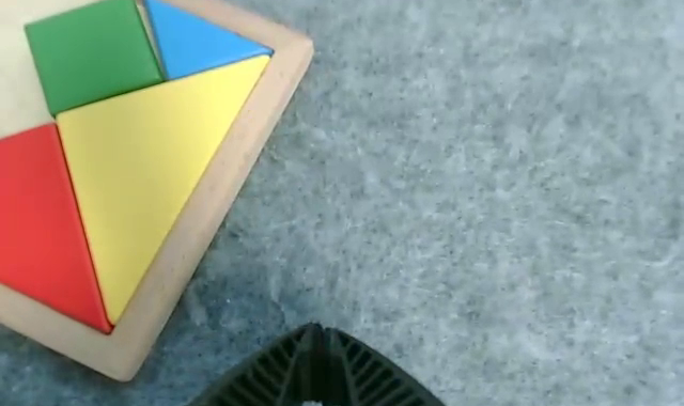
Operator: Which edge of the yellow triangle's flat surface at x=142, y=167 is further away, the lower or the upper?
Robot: upper
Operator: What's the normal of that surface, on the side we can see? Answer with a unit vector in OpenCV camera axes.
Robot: x=0.03, y=-0.32, z=-0.95
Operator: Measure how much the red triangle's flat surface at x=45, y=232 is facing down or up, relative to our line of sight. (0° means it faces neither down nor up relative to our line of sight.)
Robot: up by 17 deg
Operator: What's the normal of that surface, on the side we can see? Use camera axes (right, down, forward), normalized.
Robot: x=0.02, y=-0.33, z=-0.95
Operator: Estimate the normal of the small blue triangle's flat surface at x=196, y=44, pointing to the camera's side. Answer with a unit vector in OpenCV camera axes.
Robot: x=0.03, y=-0.35, z=-0.94
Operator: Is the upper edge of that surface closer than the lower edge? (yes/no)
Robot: no
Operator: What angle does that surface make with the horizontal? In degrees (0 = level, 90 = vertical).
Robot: 1 deg
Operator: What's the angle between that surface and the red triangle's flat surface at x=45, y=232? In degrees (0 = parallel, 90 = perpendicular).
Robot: 2 deg
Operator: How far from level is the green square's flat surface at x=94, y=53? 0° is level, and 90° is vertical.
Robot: 0 deg
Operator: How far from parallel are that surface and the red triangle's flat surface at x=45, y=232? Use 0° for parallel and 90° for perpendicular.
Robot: 1 deg
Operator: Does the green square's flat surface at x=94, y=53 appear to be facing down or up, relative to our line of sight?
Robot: up
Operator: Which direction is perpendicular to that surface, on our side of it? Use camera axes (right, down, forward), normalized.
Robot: x=0.01, y=-0.34, z=-0.94
